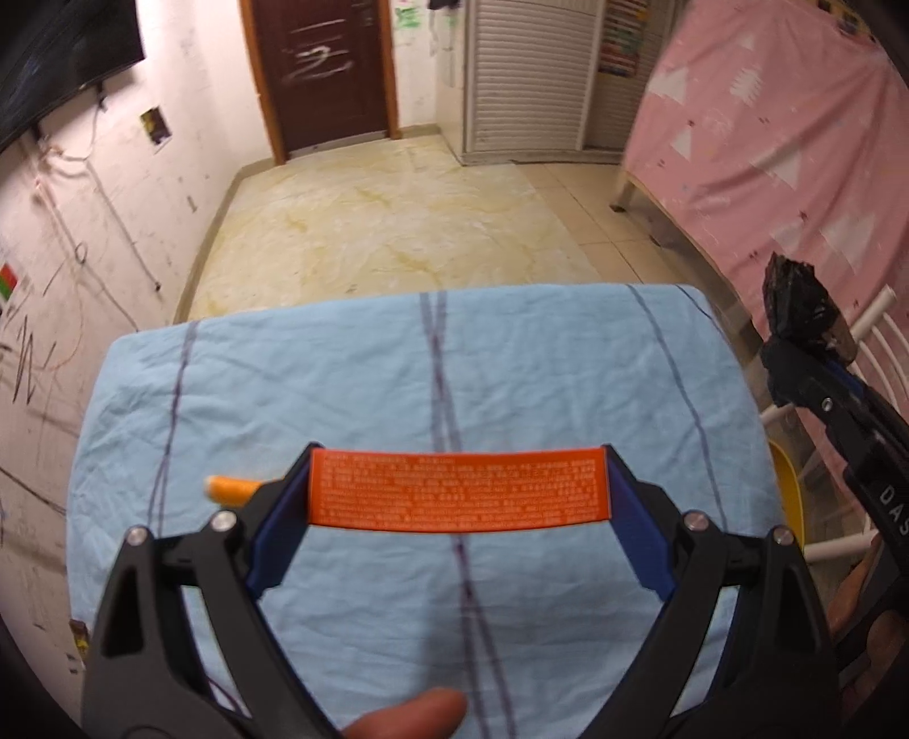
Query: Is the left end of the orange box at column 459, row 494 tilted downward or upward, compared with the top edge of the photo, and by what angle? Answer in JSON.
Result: {"direction": "down", "degrees": 2}
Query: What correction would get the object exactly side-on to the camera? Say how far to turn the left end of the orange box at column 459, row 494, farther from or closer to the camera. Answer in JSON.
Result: {"turn": "farther", "degrees": 2}
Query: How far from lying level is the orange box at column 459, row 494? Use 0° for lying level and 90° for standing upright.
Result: 1°
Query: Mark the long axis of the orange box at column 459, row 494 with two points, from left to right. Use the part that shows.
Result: column 309, row 490 and column 608, row 482
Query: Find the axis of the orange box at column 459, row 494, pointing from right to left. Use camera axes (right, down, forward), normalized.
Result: x=-1.00, y=0.01, z=-0.03
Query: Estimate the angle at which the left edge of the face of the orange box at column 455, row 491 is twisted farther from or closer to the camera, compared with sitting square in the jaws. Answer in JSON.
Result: {"direction": "closer", "degrees": 1}
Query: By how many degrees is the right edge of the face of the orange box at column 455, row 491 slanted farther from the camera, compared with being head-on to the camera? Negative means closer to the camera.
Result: 1
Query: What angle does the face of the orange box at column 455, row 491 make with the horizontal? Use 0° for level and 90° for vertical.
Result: 7°
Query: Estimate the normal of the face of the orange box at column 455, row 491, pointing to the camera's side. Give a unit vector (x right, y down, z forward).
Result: x=0.02, y=-0.40, z=-0.92
